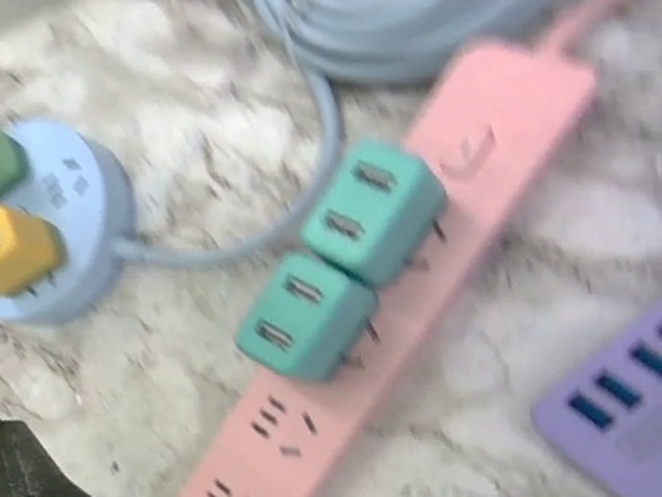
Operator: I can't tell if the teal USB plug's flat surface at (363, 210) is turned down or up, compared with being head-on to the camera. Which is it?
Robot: up
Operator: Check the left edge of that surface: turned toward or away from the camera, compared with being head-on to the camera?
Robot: away from the camera
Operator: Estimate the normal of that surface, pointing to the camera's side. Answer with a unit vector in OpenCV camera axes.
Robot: (-0.27, -0.21, -0.94)
